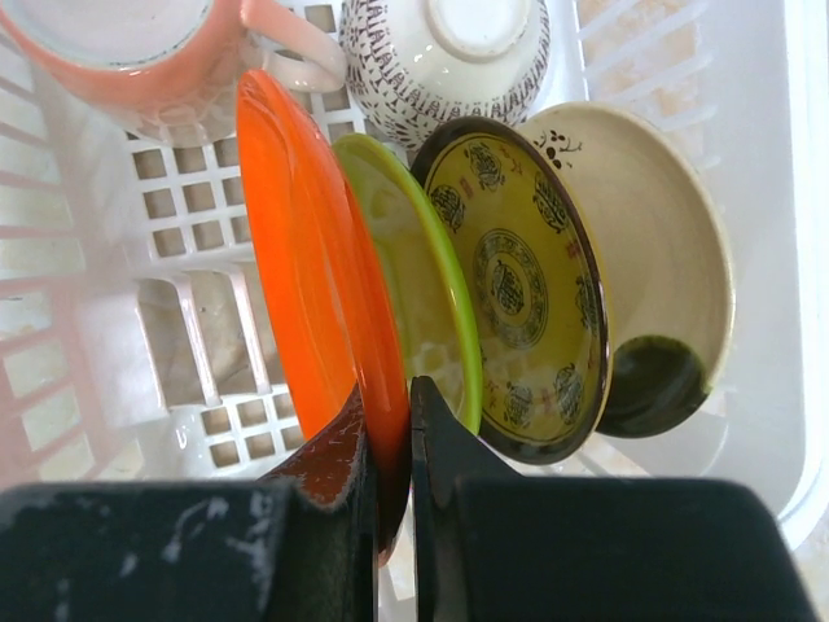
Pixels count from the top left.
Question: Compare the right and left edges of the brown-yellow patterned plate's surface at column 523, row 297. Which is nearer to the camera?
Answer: the right edge

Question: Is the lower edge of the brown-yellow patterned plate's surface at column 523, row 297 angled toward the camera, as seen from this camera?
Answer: no

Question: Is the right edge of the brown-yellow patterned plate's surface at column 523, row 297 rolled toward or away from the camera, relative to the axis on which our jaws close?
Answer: toward the camera

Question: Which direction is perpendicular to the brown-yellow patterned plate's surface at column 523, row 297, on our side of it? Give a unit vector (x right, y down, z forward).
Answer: x=-0.89, y=0.22, z=-0.39

